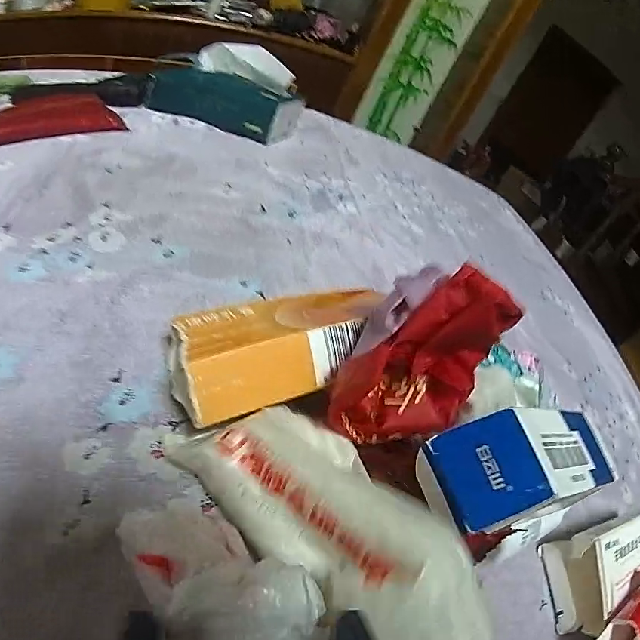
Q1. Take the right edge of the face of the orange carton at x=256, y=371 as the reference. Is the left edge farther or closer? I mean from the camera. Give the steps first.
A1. Normal (right, down, forward): [0.38, 0.03, -0.93]
Result: closer

